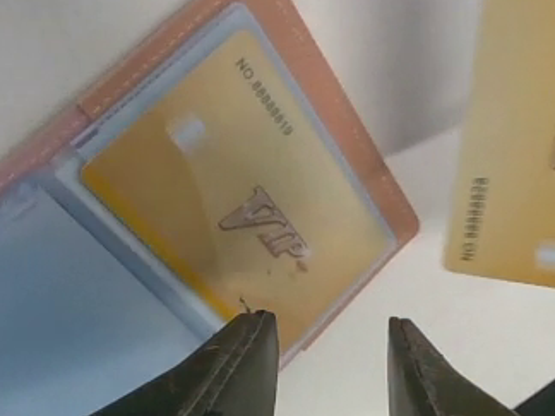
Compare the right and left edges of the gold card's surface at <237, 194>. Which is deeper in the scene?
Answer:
Right
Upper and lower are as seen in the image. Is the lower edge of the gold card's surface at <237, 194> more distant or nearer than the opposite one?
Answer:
More distant
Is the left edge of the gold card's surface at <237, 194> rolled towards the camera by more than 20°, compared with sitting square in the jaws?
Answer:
Yes
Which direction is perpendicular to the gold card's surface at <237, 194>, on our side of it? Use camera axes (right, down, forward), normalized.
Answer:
(0.49, 0.29, -0.82)
